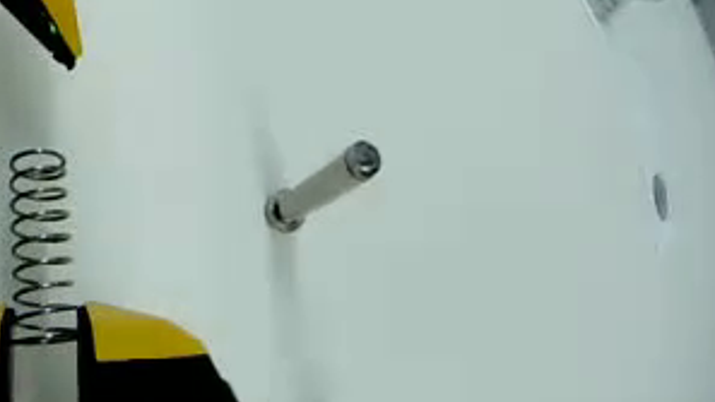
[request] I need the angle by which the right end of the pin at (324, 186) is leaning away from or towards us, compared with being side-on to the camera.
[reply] 56 degrees towards.
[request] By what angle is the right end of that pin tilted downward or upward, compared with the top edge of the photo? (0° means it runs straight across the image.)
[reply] 34 degrees up.
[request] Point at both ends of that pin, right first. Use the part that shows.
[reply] (378, 149) and (268, 222)
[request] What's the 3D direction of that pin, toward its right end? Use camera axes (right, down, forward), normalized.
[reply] [0.55, -0.28, -0.79]
